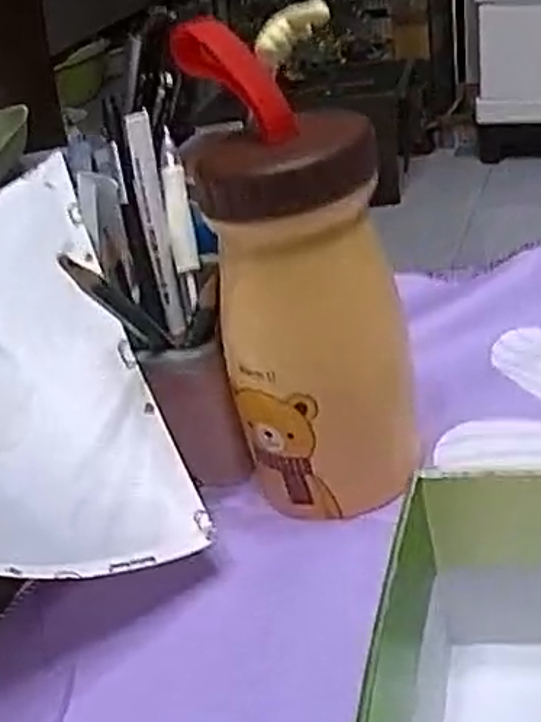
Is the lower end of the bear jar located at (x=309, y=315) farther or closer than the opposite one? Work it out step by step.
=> Ends: lower (x=353, y=516); upper (x=277, y=114)
Axis, upper to lower (right, down, forward): x=0.23, y=0.87, z=0.43
Result: farther
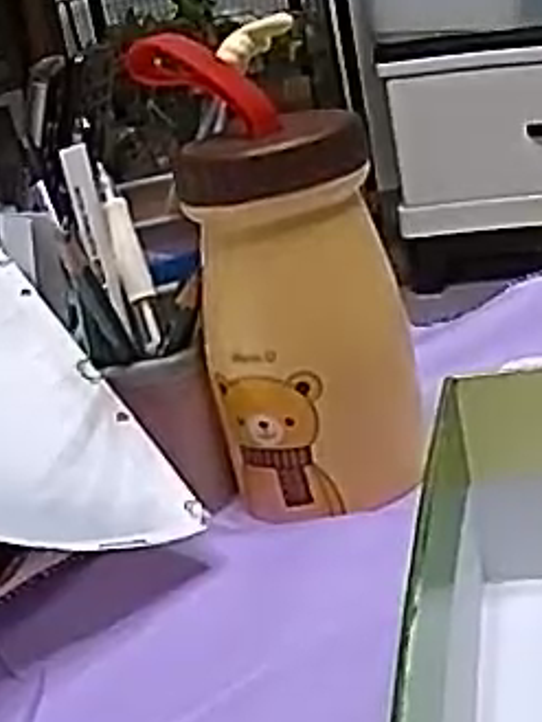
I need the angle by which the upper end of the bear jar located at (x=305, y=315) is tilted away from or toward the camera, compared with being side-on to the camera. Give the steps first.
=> Ends: upper (x=266, y=117); lower (x=346, y=515)
Axis, lower to upper (right, down, forward): x=-0.22, y=-0.94, z=-0.25
Result: toward by 13°
